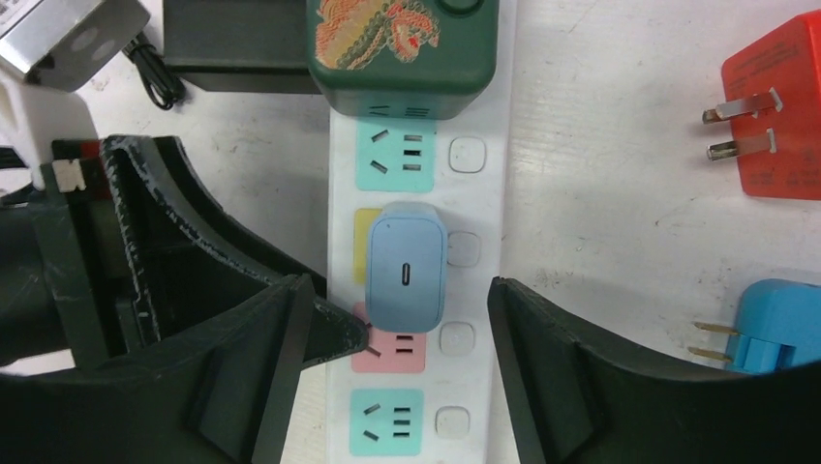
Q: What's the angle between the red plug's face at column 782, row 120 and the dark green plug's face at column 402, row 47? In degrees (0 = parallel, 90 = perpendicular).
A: 72°
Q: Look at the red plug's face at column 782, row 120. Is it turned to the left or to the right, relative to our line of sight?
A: left
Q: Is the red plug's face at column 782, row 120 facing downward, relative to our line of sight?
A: yep
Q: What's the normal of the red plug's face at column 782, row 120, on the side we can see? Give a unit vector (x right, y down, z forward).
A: x=-0.94, y=0.19, z=0.27
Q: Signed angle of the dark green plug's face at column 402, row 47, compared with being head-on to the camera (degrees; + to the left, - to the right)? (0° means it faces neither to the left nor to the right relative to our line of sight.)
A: -4
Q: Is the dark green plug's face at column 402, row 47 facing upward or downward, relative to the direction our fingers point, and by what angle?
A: up by 39°
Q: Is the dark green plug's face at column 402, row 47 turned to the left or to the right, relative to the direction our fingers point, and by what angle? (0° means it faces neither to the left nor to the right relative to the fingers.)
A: right by 5°
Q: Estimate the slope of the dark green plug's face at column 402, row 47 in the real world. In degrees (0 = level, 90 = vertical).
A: 21°
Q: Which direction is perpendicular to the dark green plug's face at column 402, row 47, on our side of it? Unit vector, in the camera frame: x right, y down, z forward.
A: x=0.08, y=0.18, z=-0.98
